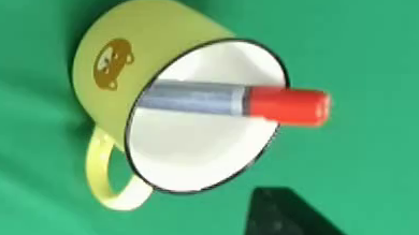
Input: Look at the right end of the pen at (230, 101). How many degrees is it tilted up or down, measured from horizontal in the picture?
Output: 5° down
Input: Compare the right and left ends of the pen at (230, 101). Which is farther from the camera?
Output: left
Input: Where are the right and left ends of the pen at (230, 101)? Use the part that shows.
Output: (330, 110) and (138, 92)
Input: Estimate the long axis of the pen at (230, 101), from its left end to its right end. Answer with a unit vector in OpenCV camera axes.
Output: [0.97, 0.11, -0.21]
